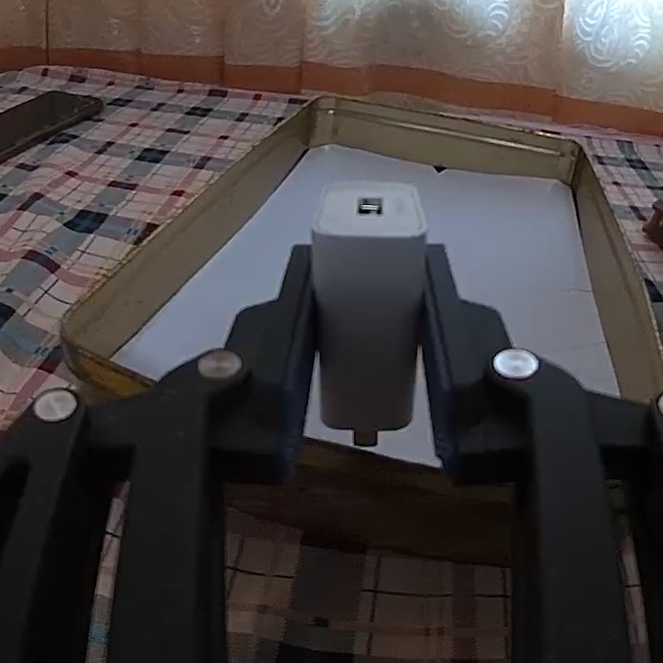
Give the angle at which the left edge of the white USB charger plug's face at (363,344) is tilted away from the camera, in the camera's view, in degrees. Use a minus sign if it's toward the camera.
1

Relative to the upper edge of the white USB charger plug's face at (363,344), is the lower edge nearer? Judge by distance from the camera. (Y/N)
N

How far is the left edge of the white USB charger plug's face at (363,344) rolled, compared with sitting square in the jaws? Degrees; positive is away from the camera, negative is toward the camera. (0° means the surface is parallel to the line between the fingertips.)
1

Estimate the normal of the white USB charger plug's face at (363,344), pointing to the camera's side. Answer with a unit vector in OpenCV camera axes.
x=-0.06, y=0.55, z=-0.83

